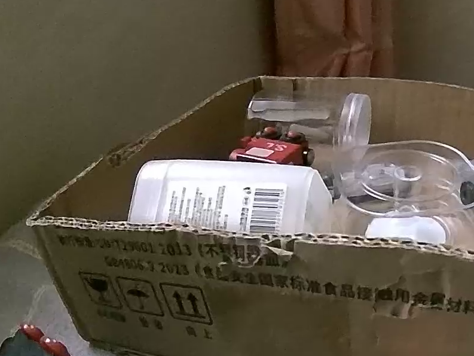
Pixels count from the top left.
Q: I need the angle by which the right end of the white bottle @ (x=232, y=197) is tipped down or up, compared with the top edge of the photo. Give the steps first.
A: Ends: right (x=335, y=207); left (x=130, y=190)
Result: down by 5°
